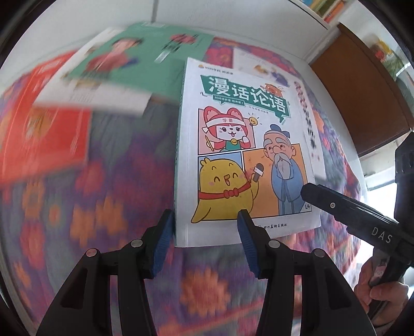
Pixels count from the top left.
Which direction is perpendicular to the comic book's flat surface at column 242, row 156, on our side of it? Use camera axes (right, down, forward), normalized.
x=0.24, y=-0.31, z=-0.92
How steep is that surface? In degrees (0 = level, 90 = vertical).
1 degree
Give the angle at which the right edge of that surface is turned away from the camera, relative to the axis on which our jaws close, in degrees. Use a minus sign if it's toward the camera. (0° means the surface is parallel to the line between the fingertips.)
13
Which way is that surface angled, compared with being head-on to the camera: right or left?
Right
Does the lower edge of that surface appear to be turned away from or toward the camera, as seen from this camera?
Toward the camera
